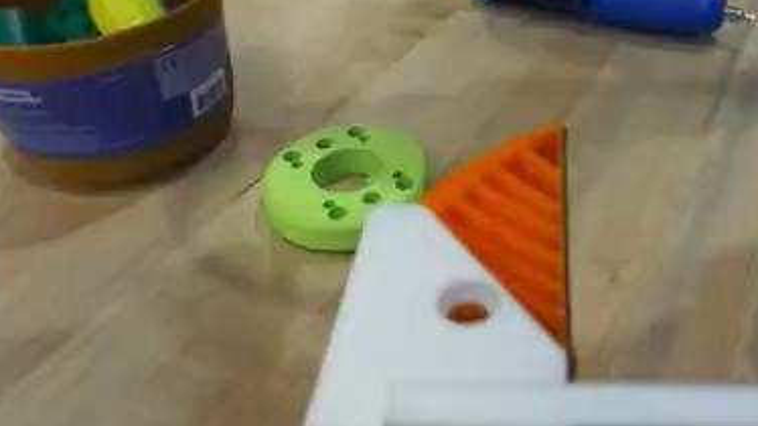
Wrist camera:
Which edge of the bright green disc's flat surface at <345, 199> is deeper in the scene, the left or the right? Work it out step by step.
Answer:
Normal (right, down, forward): (-0.12, -0.72, -0.68)
Result: Left
